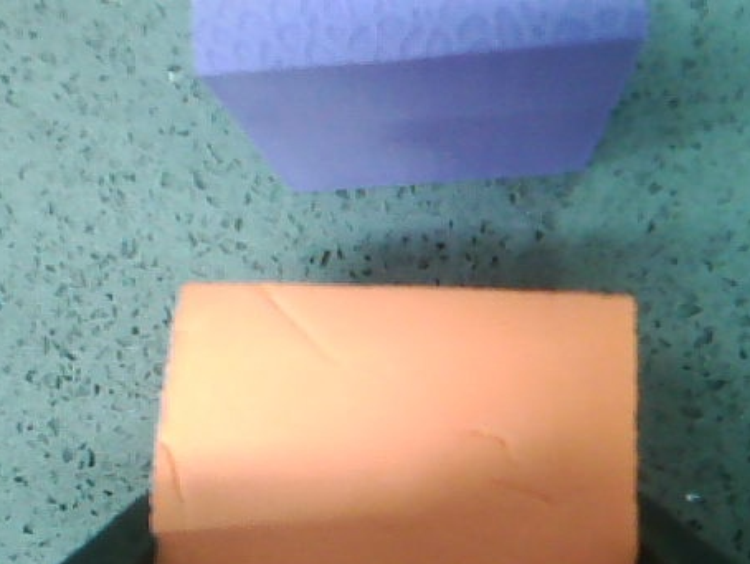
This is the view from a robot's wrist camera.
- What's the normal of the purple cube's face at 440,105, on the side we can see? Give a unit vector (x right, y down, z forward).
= [0.03, 0.99, -0.15]
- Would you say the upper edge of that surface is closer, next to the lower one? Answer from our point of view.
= yep
